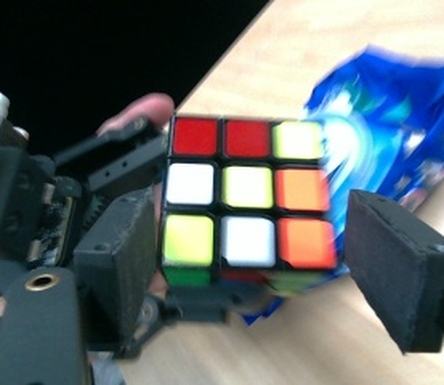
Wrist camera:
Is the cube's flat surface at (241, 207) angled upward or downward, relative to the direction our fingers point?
up
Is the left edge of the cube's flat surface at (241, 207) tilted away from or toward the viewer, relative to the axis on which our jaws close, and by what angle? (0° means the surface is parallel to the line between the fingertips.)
away by 1 degree
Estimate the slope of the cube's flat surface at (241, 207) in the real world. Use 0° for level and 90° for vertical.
38 degrees
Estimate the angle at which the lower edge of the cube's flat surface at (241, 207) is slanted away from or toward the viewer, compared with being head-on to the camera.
toward by 21 degrees
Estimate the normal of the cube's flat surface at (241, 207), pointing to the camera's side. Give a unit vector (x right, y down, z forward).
x=-0.01, y=-0.40, z=-0.92
